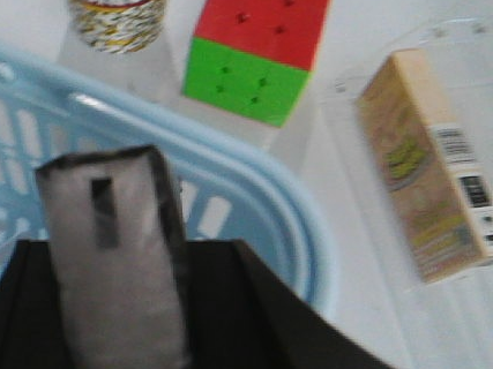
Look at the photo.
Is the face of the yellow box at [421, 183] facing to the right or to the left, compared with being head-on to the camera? to the left
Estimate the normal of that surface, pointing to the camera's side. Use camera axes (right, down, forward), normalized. [-0.94, 0.16, -0.29]
